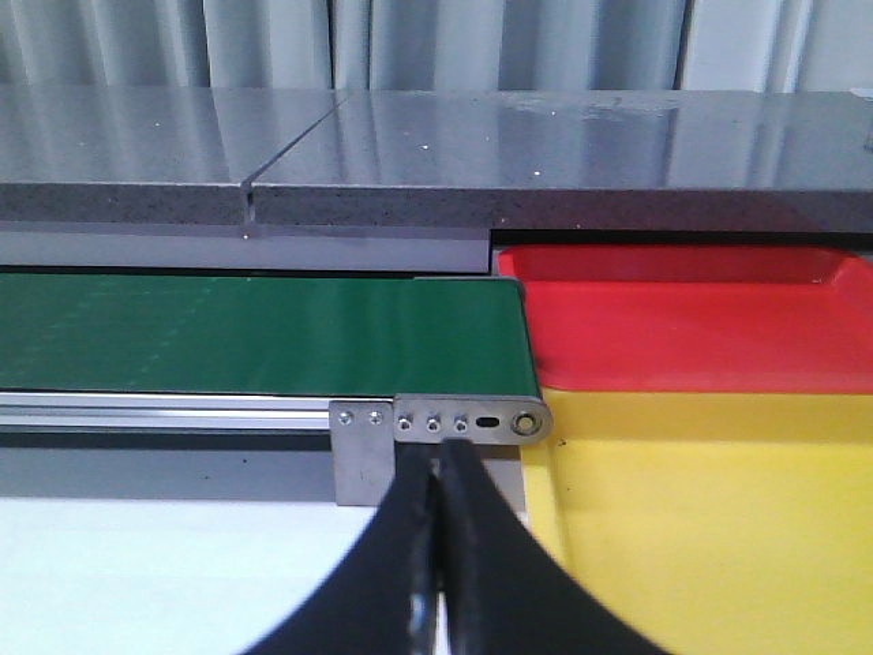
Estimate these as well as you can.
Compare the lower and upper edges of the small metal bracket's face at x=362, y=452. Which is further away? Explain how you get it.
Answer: Normal (right, down, forward): x=-0.03, y=0.47, z=-0.88
Result: the lower edge
